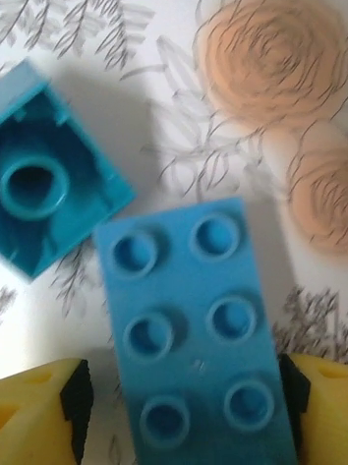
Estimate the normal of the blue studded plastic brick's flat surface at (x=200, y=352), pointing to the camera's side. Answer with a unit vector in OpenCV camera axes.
(-0.04, -0.05, -1.00)
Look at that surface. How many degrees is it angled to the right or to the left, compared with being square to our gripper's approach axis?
2 deg left
